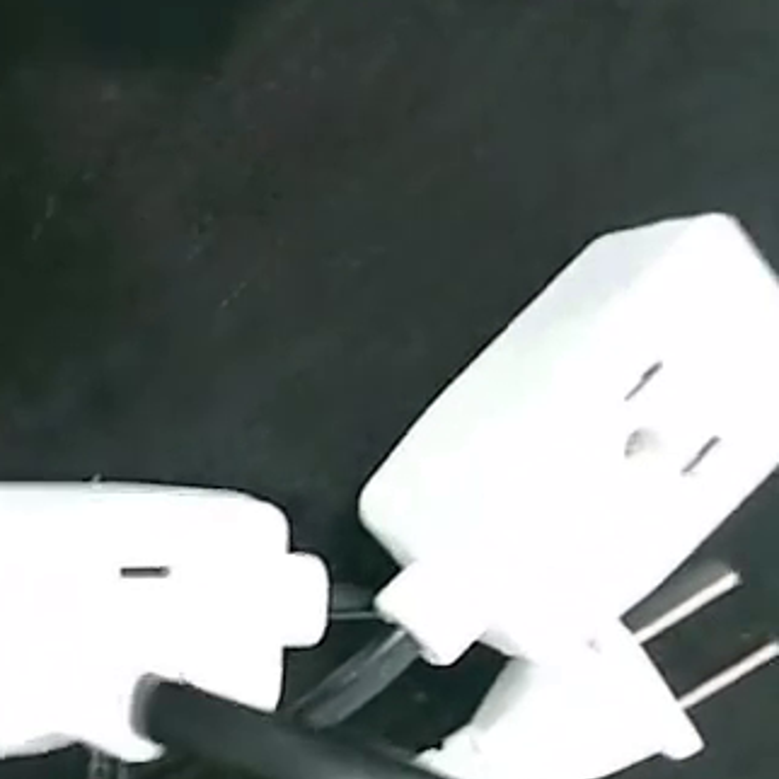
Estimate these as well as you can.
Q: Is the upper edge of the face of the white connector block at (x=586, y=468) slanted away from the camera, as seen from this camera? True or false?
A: False.
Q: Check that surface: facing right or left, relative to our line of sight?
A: Right.
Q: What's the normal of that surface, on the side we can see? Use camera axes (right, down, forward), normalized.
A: [0.34, 0.12, -0.93]
